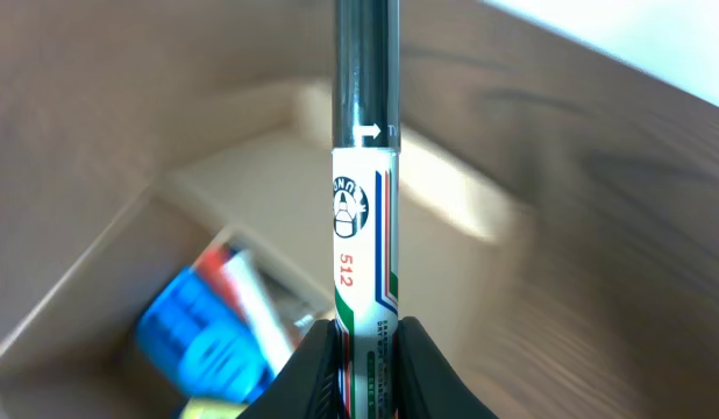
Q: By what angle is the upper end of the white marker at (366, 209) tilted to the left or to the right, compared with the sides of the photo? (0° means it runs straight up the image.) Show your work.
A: Ends: upper (366, 0); lower (366, 418)
Result: 0 degrees
